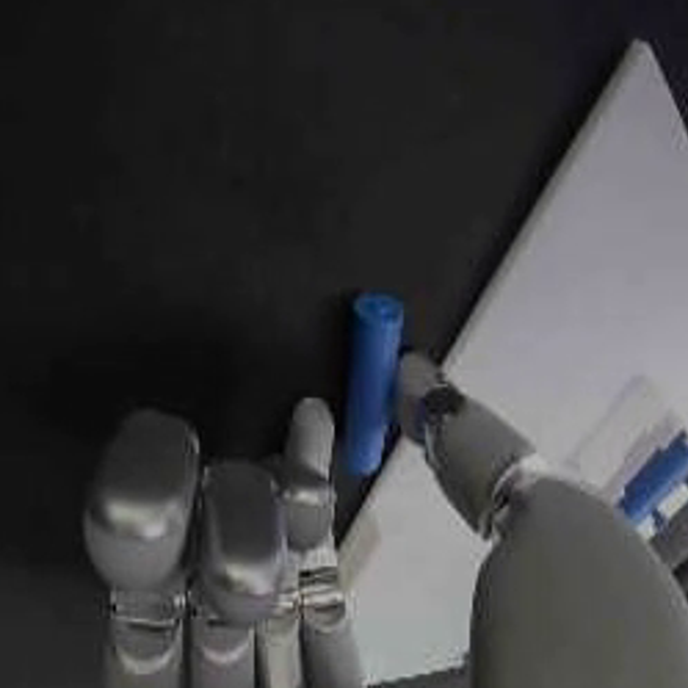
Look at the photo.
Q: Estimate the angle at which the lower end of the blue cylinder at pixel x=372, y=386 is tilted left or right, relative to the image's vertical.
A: 6 degrees left
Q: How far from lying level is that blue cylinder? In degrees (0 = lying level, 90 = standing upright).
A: 1 degree
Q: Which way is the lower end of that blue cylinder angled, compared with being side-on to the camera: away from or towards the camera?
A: away
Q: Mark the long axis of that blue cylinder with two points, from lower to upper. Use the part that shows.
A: x=363, y=475 and x=381, y=295
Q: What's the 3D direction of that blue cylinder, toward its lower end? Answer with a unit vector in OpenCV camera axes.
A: (-0.05, 0.84, 0.53)
